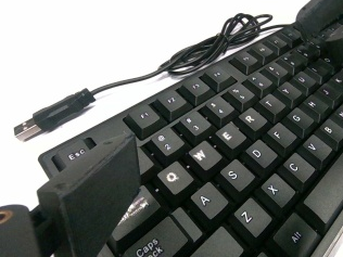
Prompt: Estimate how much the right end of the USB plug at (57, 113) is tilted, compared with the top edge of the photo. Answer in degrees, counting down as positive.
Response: -29

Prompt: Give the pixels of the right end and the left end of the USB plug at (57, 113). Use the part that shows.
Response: (91, 93) and (16, 135)

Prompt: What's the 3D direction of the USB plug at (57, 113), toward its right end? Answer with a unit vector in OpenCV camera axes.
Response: [0.78, -0.58, 0.21]

